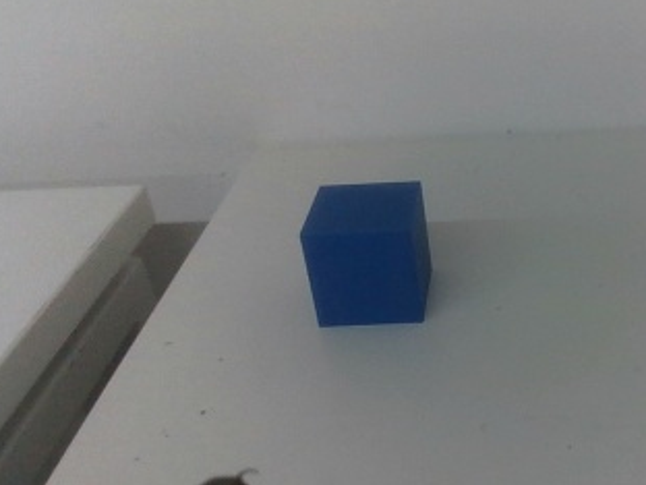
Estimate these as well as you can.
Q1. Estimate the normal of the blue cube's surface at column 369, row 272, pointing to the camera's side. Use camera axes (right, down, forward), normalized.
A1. (-0.13, 0.58, -0.80)

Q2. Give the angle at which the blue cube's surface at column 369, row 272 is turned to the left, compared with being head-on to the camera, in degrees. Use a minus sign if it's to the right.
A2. 6

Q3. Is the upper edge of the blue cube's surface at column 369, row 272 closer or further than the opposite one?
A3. Closer

